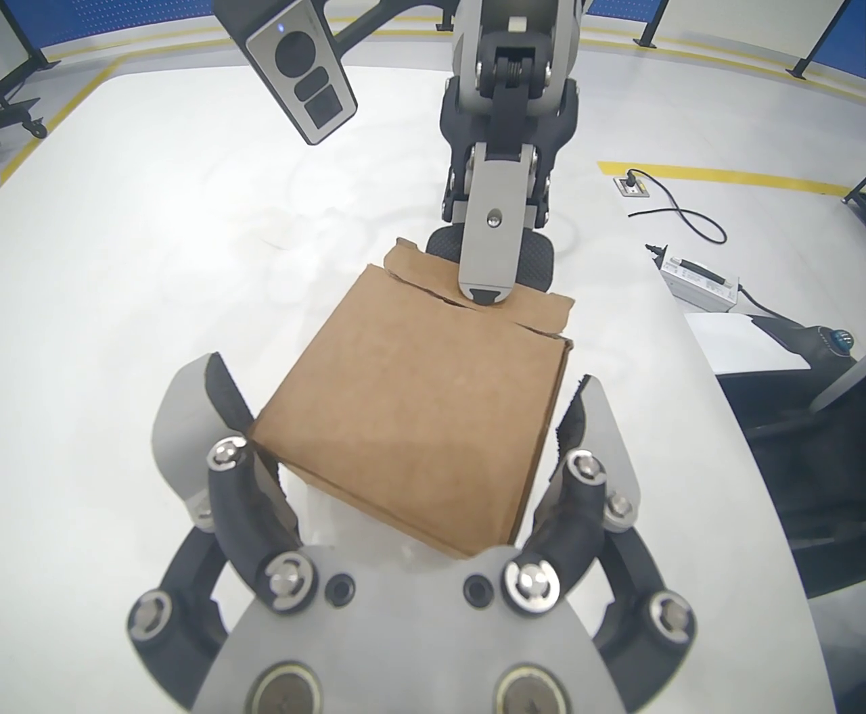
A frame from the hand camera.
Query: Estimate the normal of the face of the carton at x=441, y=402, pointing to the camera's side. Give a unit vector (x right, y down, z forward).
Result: x=0.10, y=-0.46, z=-0.88
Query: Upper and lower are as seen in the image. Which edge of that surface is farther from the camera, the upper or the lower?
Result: The upper edge
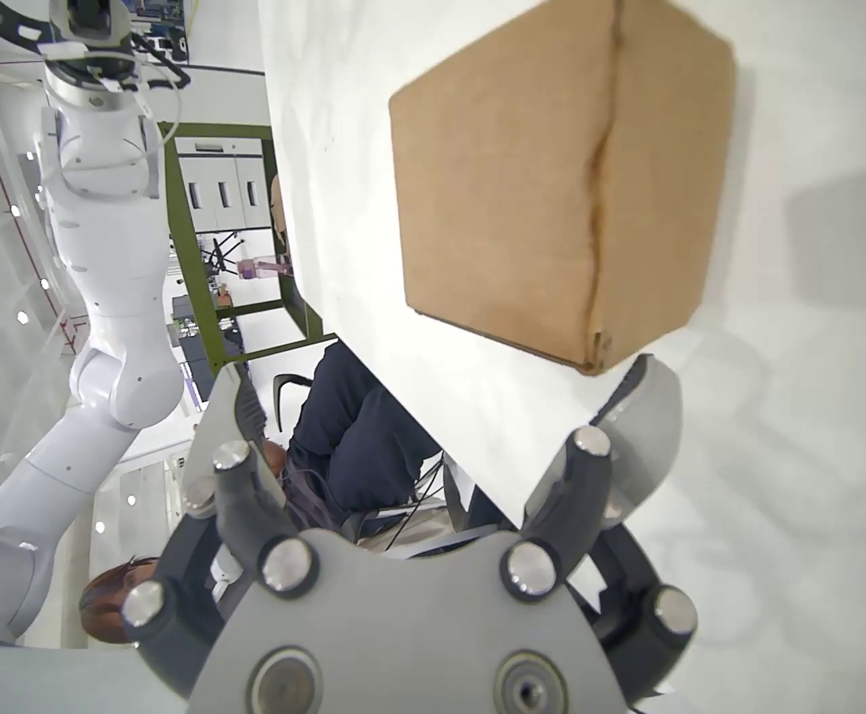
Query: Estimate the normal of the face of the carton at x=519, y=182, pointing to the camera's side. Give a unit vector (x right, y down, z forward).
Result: x=-0.80, y=0.29, z=-0.53
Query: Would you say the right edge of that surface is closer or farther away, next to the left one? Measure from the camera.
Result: Closer
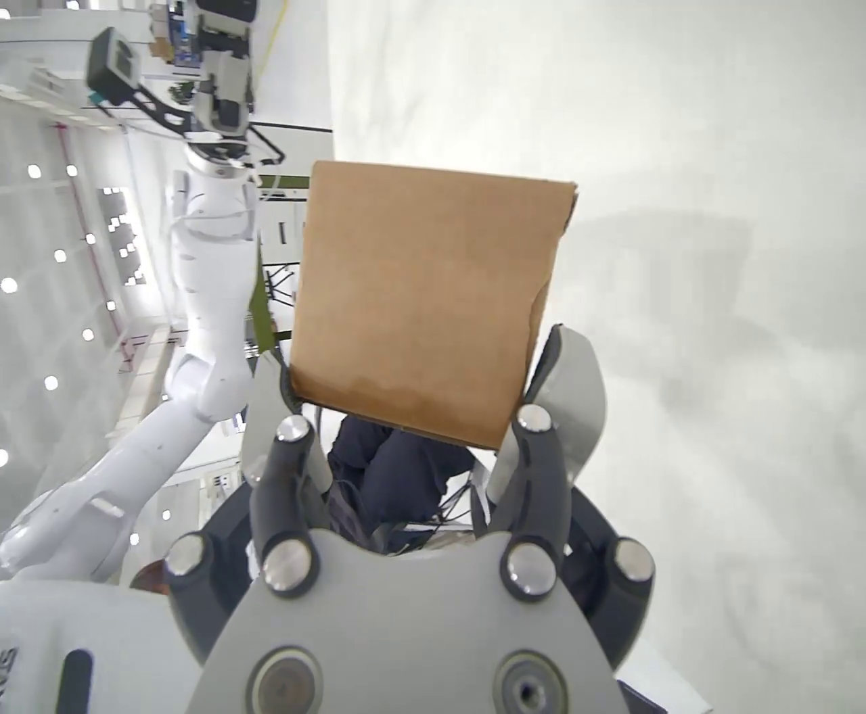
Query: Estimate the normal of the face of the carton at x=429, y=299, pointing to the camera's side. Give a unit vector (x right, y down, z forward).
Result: x=-0.17, y=0.12, z=-0.98
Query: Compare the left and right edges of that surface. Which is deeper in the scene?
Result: The left edge
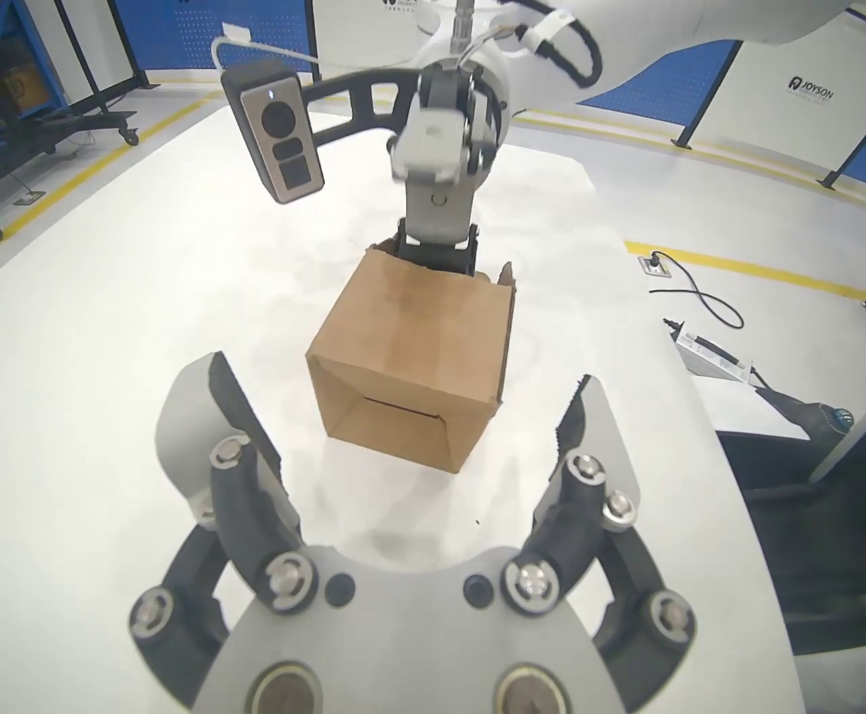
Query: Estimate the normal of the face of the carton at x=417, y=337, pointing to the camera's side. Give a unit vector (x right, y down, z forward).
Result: x=0.13, y=-0.61, z=-0.78
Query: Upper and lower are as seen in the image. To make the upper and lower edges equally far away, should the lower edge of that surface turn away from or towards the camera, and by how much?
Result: Turn it 41° away from the camera
